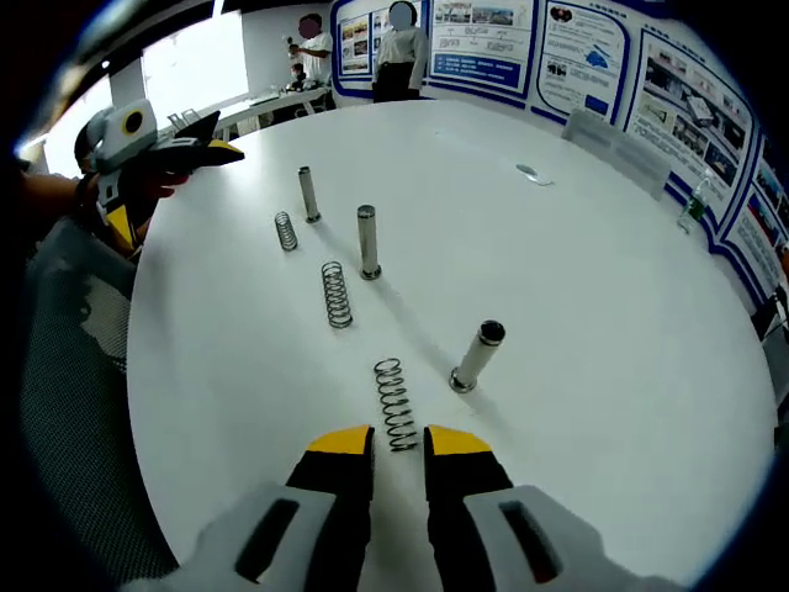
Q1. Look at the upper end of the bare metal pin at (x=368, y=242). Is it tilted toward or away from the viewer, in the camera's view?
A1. toward the viewer

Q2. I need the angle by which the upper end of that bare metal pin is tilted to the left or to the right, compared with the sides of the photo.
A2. 4° to the left

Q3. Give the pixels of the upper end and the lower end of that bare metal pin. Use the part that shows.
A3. (x=365, y=205) and (x=371, y=279)

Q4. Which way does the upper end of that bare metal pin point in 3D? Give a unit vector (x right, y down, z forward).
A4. [0.01, -0.63, -0.78]

